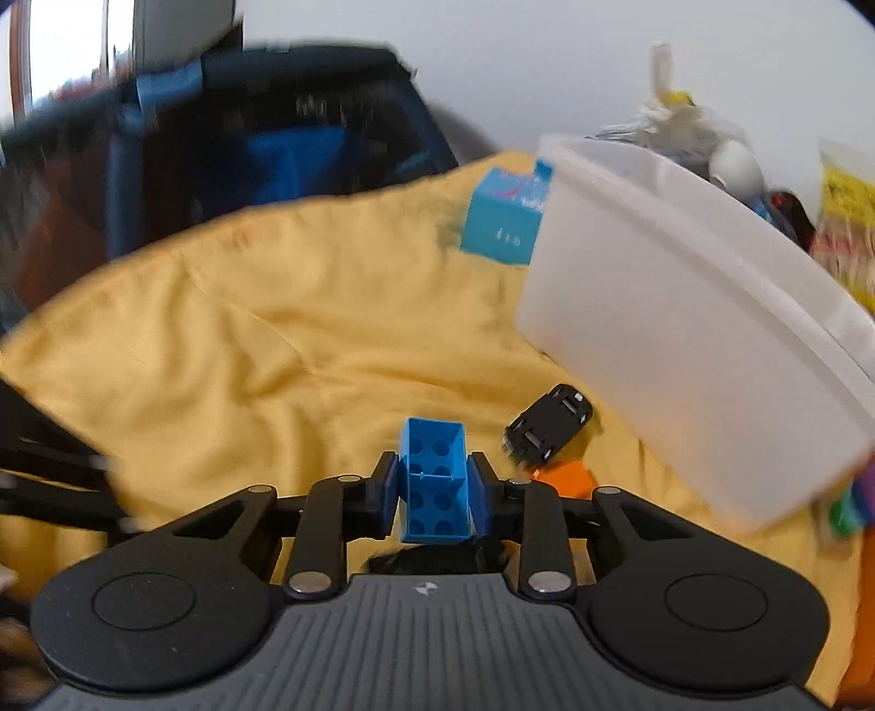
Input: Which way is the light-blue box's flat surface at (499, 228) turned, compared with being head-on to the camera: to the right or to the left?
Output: to the left
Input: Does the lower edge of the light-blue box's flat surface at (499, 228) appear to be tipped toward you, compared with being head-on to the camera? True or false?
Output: false
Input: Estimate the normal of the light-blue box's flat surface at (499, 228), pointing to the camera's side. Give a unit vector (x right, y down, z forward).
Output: x=-0.31, y=0.48, z=-0.82
